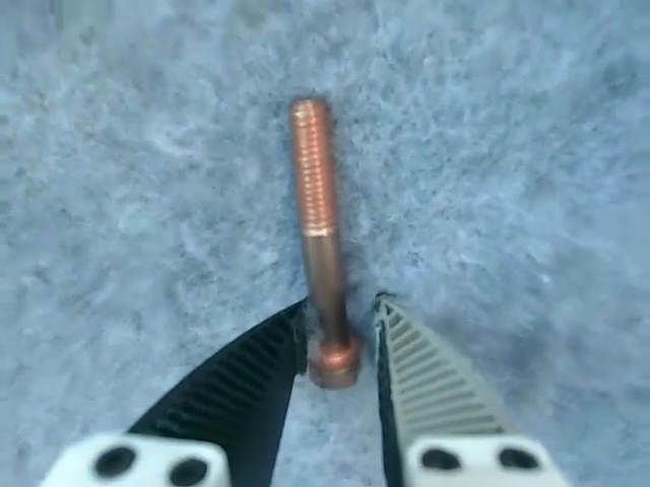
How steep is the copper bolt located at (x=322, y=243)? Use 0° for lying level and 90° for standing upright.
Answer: 6 degrees.
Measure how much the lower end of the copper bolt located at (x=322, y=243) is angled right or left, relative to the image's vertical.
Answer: Right by 7 degrees.
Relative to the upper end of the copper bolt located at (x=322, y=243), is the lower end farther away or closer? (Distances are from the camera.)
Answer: Farther away.
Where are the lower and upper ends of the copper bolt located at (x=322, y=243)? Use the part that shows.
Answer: (x=340, y=387) and (x=305, y=99)
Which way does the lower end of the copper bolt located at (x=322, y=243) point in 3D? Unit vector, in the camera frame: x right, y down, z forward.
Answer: (0.11, 0.92, 0.36)
